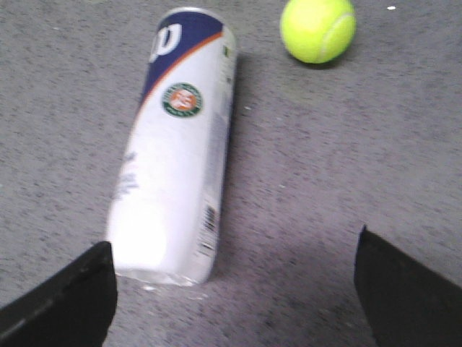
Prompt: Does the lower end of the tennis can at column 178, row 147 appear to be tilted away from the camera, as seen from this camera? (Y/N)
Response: N

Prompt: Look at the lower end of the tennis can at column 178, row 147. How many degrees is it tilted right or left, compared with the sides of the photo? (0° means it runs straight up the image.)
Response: 10 deg left

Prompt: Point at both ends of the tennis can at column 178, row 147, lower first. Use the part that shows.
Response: column 153, row 283 and column 203, row 9

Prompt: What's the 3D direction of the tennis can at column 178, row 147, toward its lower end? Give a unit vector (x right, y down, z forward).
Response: x=-0.10, y=0.91, z=-0.40

